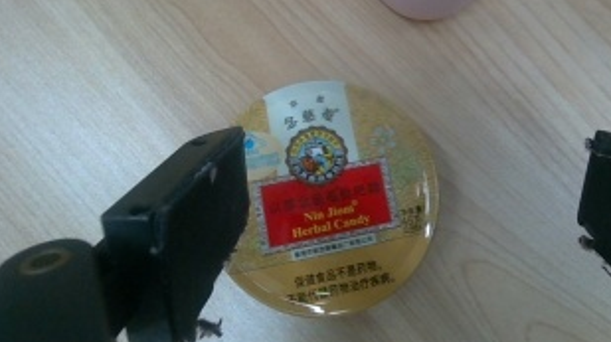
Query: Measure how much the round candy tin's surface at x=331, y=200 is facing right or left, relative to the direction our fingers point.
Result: 4° right.
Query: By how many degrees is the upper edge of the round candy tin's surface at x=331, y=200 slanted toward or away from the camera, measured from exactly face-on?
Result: 3° away from the camera.
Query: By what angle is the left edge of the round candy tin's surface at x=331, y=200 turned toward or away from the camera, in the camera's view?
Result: 2° away from the camera.
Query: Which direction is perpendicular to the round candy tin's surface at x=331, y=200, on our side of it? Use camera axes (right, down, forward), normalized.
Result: x=-0.08, y=-0.13, z=-0.99
